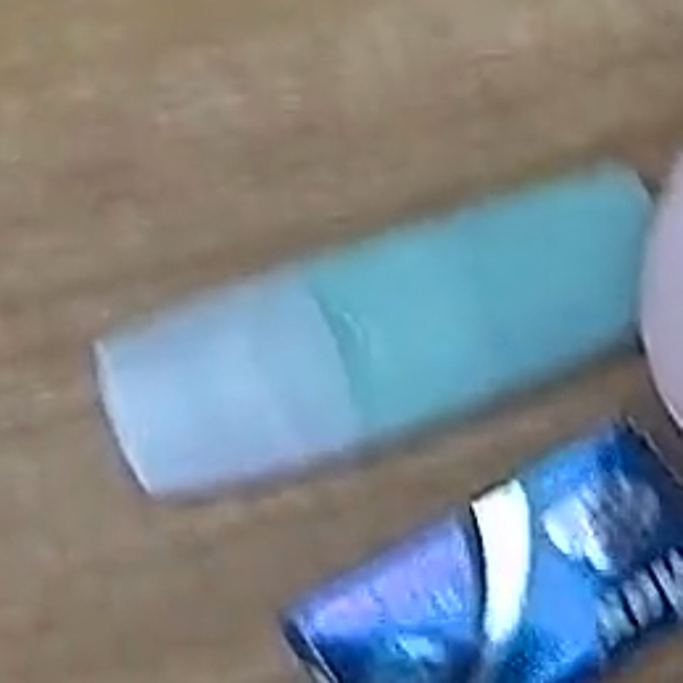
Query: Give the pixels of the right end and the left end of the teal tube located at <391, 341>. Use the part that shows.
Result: <667, 229> and <109, 435>
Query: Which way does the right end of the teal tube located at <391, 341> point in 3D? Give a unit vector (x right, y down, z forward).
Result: [0.93, -0.35, 0.09]
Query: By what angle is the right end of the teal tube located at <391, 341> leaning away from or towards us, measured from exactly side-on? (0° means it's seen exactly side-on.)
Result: 7 degrees away from us
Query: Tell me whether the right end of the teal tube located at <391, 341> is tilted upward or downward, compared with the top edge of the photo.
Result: upward
